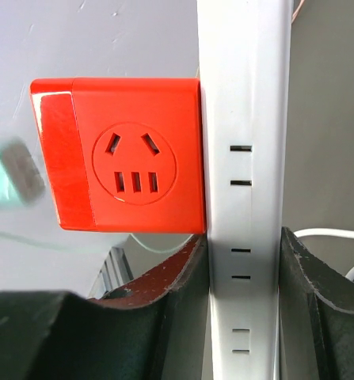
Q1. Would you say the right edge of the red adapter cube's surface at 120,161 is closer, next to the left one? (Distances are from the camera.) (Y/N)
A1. Y

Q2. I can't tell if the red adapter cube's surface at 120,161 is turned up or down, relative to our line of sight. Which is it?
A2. Down

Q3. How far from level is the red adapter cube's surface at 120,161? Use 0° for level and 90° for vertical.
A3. 62°

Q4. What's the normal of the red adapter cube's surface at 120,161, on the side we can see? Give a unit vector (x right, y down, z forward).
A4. [-0.23, 0.34, -0.91]

